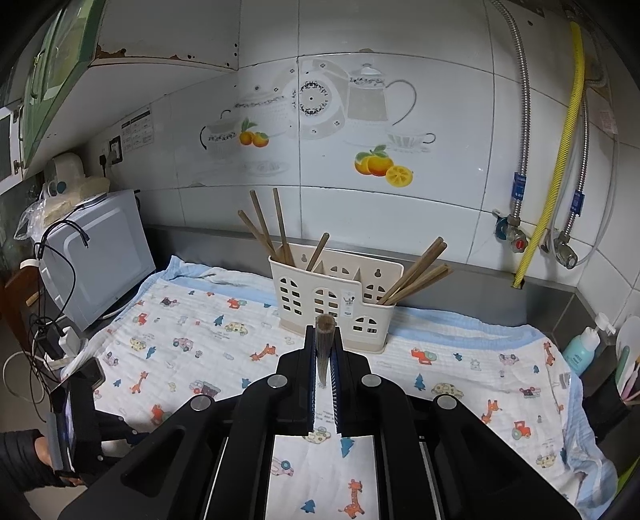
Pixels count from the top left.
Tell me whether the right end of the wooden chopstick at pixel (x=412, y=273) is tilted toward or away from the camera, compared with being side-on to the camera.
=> toward the camera
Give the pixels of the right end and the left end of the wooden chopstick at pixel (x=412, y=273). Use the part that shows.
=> (x=445, y=241) and (x=377, y=303)
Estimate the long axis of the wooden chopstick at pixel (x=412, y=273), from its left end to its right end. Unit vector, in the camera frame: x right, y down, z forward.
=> [0.31, -0.56, -0.77]
